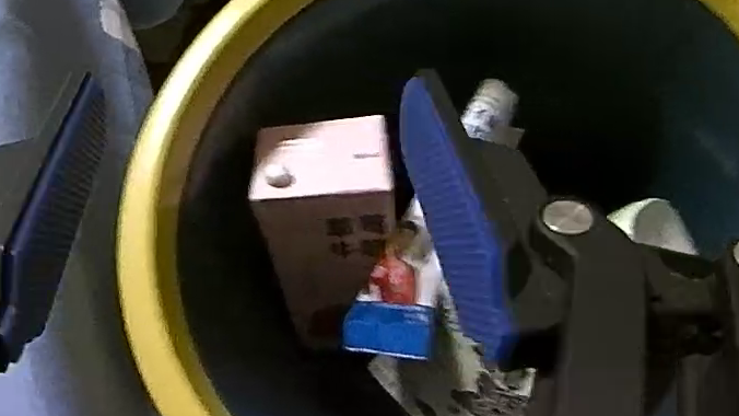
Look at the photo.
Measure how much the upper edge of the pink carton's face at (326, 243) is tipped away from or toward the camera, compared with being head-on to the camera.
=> 54 deg toward
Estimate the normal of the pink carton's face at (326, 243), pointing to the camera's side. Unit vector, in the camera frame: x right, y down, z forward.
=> x=0.01, y=0.78, z=-0.63
